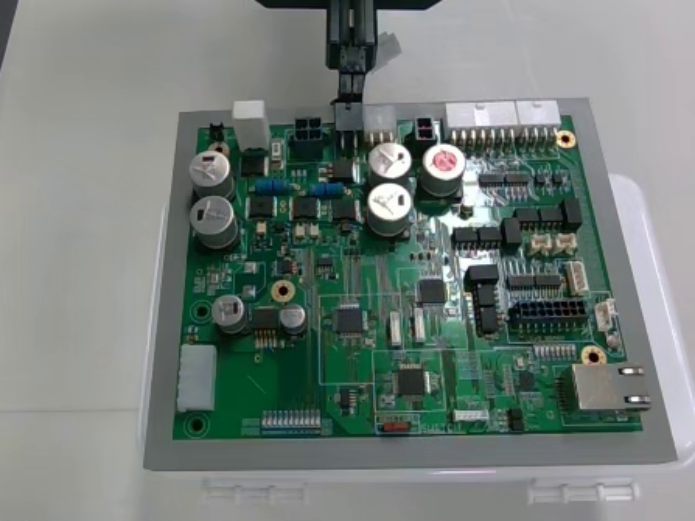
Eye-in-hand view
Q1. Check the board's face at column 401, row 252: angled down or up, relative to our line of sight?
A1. Up.

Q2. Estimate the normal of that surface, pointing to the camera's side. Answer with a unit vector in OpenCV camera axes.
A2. (0.00, -0.39, -0.92)

